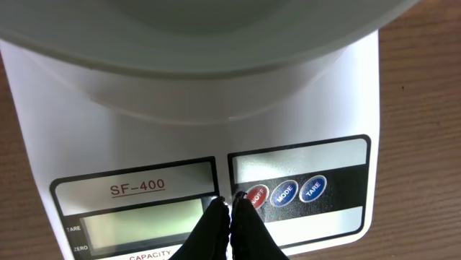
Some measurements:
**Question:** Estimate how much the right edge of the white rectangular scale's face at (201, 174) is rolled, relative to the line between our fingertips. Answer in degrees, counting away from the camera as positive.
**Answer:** 8

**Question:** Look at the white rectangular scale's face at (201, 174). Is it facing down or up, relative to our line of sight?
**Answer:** Down.

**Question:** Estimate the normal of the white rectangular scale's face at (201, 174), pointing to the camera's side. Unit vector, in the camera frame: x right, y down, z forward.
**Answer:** [0.14, 0.23, -0.96]

